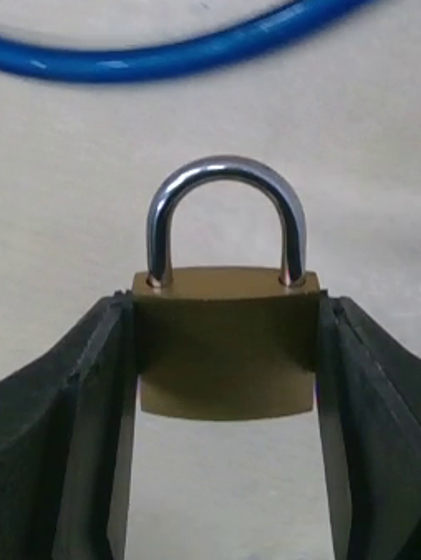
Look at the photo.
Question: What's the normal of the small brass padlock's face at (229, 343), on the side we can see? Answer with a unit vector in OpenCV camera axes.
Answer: x=-0.03, y=0.53, z=-0.85

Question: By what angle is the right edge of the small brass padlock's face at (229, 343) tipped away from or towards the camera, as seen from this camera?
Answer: 1° towards the camera

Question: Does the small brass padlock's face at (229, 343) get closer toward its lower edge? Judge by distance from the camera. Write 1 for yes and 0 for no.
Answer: 0

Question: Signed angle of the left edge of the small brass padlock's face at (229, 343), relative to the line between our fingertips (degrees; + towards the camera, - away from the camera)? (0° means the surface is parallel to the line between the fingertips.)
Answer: 0

